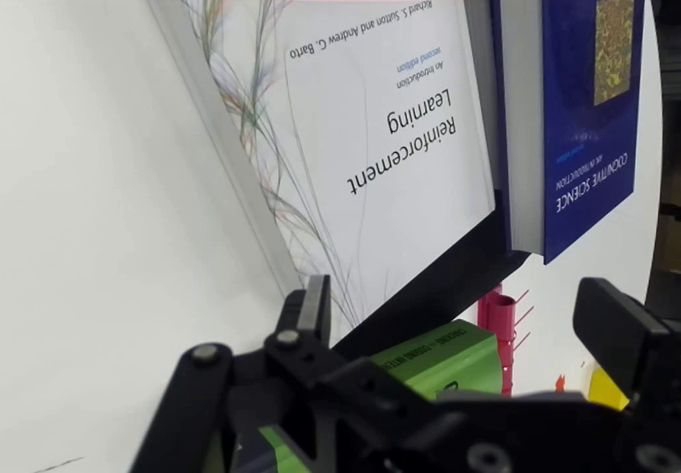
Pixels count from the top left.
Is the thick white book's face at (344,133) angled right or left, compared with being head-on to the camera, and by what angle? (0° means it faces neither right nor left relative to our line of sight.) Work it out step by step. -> Normal (right, down, forward): x=0.62, y=0.18, z=-0.77
Result: right by 39°
